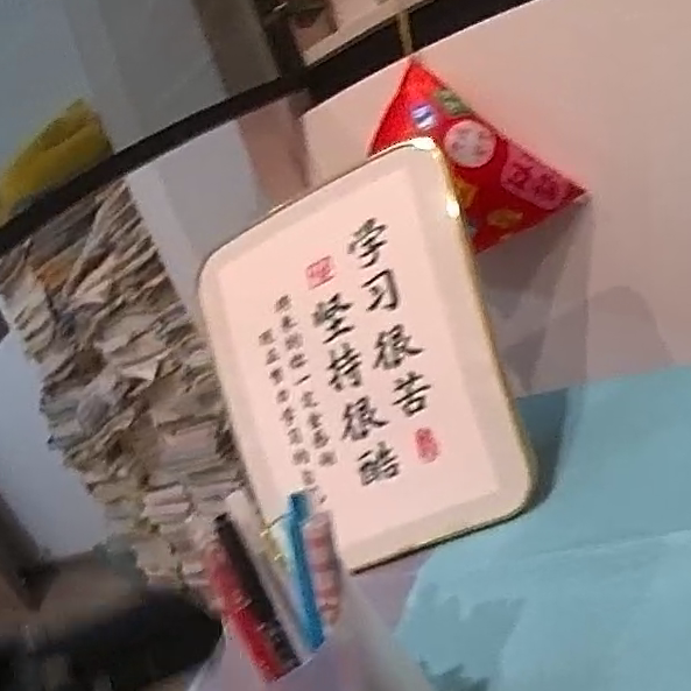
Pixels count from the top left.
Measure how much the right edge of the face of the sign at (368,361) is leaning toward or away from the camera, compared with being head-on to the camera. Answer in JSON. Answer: {"direction": "toward", "degrees": 27}
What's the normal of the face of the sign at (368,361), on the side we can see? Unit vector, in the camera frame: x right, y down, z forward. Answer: x=-0.48, y=-0.01, z=-0.88
